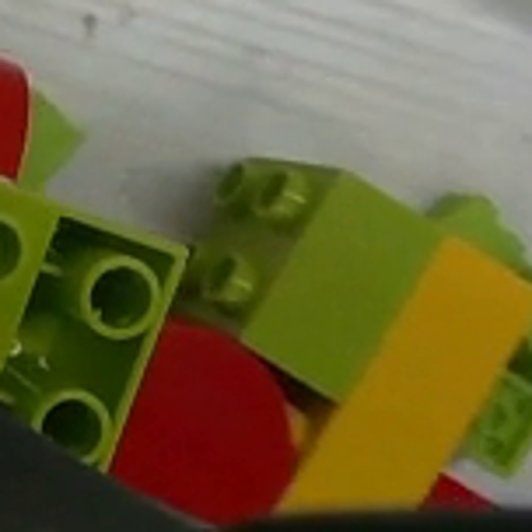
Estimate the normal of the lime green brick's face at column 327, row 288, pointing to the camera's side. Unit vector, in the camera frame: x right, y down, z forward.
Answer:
[0.39, 0.12, -0.91]
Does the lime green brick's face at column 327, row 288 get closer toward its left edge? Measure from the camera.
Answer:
Yes
